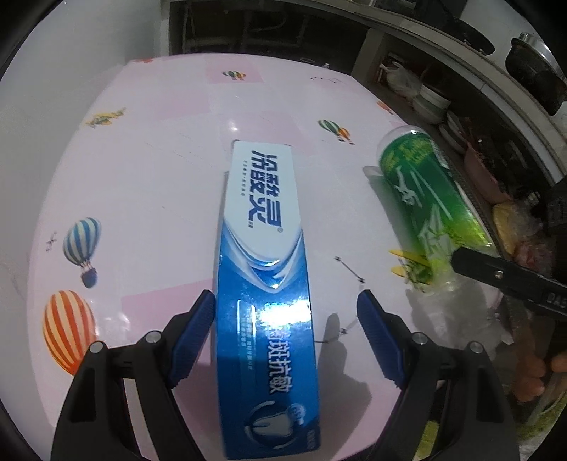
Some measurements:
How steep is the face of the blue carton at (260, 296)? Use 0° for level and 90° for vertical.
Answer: 1°
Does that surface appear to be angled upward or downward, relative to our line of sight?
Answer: upward
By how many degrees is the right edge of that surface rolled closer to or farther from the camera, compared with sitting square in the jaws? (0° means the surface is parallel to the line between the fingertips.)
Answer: farther from the camera by 9°
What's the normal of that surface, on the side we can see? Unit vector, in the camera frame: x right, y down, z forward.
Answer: [0.18, -0.51, -0.84]
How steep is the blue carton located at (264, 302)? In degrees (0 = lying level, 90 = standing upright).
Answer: 1°
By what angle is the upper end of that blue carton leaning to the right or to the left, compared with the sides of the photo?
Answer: to the left by 1°
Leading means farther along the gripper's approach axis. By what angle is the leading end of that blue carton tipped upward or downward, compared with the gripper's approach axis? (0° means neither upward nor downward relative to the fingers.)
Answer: upward by 46°
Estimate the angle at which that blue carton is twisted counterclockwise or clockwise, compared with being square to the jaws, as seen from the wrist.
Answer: counterclockwise by 3°
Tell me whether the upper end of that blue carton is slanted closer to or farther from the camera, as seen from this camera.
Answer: farther from the camera
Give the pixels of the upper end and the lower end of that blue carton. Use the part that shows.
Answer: (265, 141) and (271, 459)
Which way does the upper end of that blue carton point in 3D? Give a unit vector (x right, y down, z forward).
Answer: [-0.04, -0.86, 0.52]
